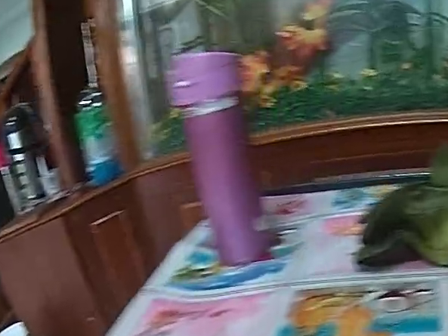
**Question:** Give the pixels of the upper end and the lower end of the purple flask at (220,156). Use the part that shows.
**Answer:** (203,47) and (244,266)

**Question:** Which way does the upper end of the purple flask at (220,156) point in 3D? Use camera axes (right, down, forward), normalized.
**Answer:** x=-0.23, y=-0.95, z=-0.21

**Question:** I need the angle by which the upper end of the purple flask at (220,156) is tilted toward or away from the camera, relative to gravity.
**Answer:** 0°

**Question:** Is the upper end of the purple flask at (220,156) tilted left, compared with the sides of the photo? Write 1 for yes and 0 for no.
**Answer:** 1

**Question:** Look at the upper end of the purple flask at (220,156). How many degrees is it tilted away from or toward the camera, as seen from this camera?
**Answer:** toward by 11°

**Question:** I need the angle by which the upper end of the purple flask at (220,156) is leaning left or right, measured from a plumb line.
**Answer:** right by 1°

